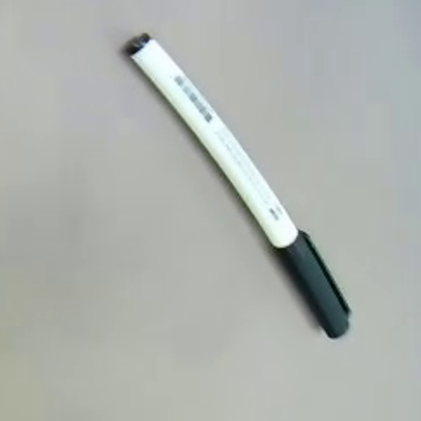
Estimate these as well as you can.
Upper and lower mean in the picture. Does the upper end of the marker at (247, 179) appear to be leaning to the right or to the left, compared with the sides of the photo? left
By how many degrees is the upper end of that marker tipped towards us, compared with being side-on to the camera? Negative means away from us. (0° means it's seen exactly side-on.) 27
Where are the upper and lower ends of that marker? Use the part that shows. (133, 39) and (344, 333)
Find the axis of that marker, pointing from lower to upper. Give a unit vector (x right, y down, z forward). x=-0.56, y=-0.71, z=-0.42
